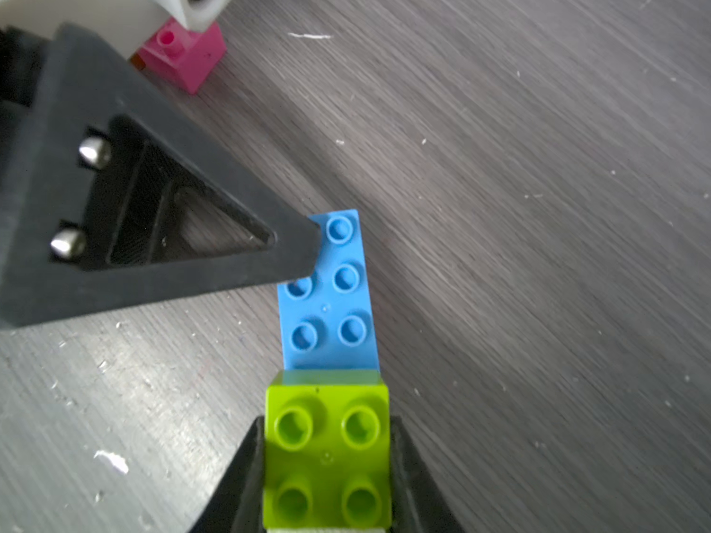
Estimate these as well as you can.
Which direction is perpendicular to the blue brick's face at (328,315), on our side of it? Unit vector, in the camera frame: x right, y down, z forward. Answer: [0.02, -0.16, -0.99]
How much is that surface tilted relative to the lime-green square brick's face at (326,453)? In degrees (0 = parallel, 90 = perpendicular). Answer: 2 degrees
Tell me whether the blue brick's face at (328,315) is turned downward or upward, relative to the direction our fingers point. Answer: up
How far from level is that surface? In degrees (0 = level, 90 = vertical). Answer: 1 degree
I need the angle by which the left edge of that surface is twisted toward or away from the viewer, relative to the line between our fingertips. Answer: away by 2 degrees
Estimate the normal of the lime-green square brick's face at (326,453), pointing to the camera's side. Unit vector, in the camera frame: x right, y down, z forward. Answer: [-0.01, -0.18, -0.98]
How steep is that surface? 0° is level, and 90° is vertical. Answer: 3 degrees
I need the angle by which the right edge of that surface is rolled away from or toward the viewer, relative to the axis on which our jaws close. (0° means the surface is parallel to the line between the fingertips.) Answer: toward by 3 degrees
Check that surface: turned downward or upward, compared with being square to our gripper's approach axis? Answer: up
